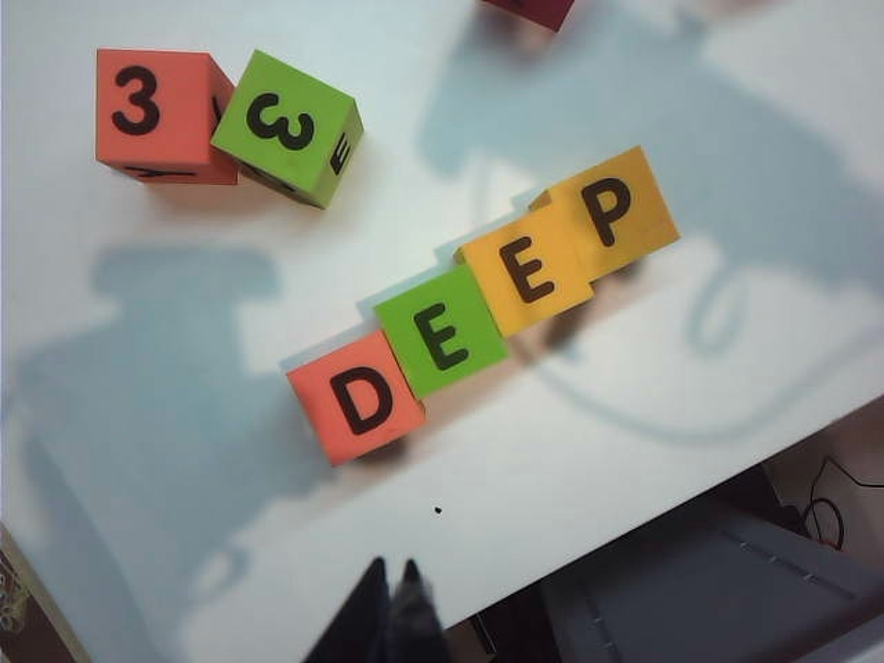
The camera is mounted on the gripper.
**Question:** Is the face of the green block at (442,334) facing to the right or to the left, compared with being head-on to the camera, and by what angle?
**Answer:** to the right by 3 deg

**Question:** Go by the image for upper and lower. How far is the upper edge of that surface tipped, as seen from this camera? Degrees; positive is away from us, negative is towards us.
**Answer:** -3

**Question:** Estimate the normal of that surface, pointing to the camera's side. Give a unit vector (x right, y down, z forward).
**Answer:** x=0.04, y=0.04, z=-1.00

